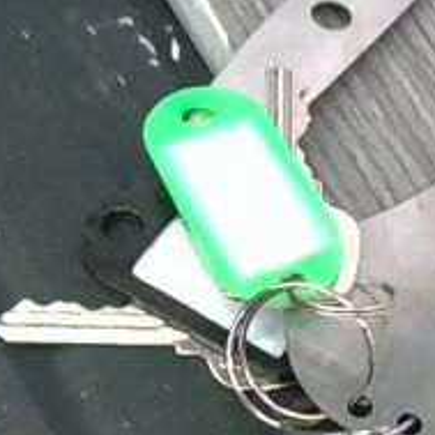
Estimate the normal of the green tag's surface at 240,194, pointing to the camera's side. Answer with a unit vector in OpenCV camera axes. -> [-0.12, -0.58, -0.80]
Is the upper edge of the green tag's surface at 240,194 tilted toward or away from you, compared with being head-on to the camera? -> away from me
